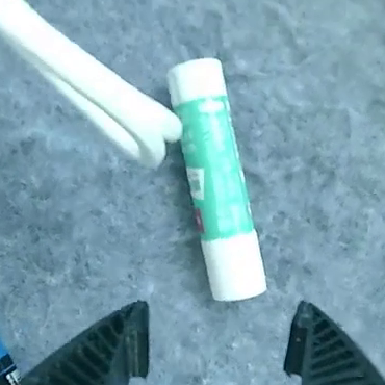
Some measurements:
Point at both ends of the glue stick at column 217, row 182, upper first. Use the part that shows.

column 191, row 60 and column 242, row 299

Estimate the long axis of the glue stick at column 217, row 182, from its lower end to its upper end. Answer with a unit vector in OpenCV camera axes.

[-0.22, -0.98, 0.01]

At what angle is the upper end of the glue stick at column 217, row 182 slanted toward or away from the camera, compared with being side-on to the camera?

away by 1°

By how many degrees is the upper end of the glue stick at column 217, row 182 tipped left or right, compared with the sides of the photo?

left by 12°

